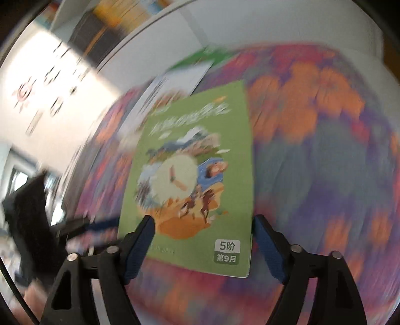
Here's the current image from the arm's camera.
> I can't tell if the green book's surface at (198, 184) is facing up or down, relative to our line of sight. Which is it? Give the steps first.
Normal (right, down, forward): (-0.47, -0.44, -0.76)
Result: Up.
